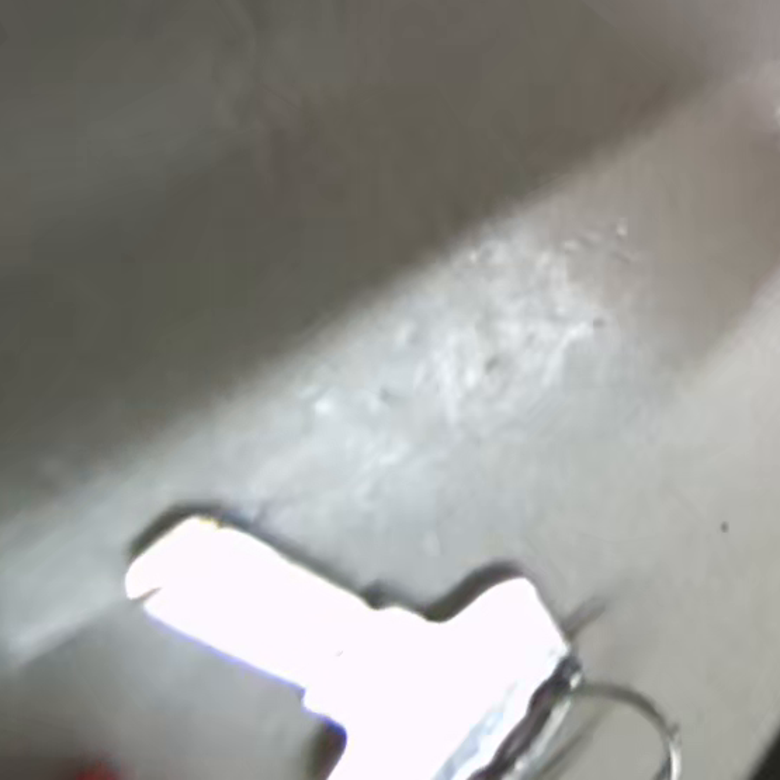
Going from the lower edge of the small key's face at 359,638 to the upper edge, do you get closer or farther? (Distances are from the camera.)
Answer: Closer
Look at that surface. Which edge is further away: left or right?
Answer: The right edge
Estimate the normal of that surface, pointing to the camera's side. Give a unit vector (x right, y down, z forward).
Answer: x=0.22, y=0.44, z=-0.87
